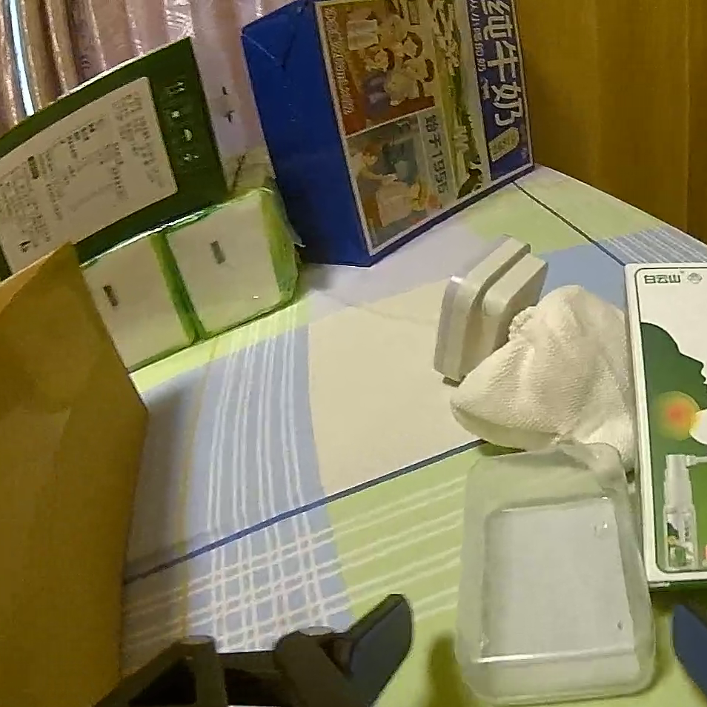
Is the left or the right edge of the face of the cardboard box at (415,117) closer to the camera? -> Left.
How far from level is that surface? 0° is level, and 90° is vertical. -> 89 degrees.
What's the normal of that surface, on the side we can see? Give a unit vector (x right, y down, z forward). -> x=0.69, y=0.15, z=-0.71
